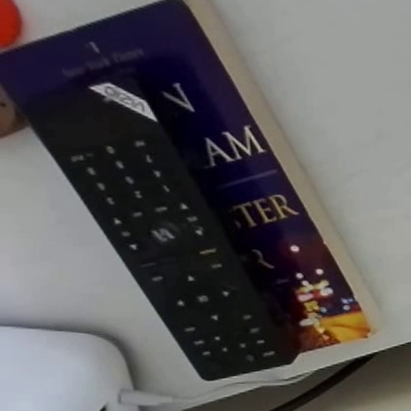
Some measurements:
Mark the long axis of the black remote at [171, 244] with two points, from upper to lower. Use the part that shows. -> [64, 89] and [263, 377]
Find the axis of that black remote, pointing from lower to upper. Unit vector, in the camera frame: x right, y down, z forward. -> x=-0.46, y=-0.86, z=-0.22
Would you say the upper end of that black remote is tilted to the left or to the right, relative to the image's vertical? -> Left.
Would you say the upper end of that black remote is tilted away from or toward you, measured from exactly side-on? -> Toward.
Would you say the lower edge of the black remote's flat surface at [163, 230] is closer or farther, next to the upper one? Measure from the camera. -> Farther.
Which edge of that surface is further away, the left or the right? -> Left.
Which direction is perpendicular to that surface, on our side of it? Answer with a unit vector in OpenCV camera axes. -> x=-0.39, y=0.42, z=-0.82
